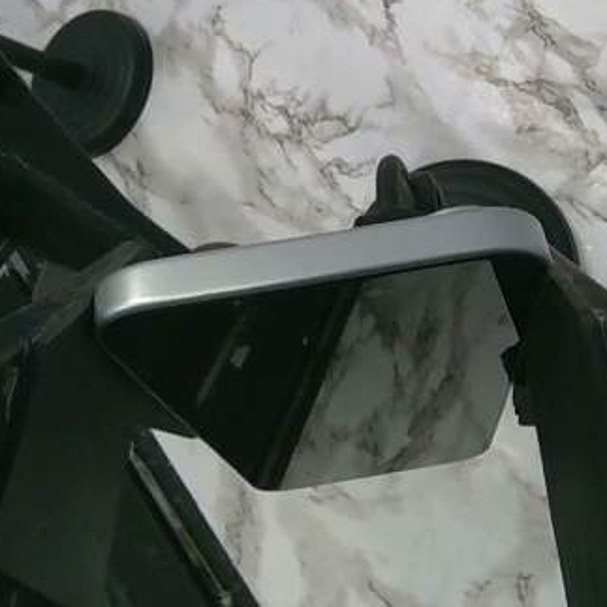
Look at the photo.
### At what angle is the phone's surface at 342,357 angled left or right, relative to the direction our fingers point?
right by 11 deg

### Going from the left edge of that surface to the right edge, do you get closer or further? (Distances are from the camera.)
further

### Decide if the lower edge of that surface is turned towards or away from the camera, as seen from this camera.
away from the camera

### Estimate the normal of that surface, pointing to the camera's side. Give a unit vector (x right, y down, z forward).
(0.15, 0.81, -0.57)

